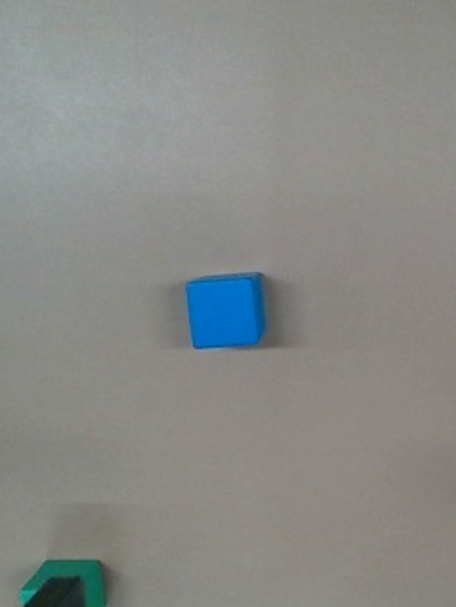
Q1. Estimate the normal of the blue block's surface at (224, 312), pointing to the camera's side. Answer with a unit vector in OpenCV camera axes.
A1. x=-0.17, y=0.12, z=-0.98

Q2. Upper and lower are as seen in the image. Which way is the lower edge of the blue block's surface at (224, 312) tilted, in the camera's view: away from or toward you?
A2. away

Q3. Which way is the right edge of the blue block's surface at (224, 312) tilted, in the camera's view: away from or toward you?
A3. toward

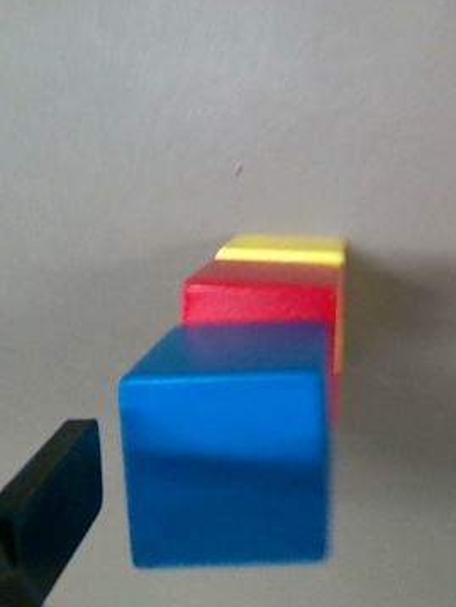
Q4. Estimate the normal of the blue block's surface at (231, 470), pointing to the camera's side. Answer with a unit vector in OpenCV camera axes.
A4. x=-0.14, y=0.16, z=-0.98

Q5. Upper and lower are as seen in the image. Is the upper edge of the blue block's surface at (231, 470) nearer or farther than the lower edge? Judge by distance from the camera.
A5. nearer

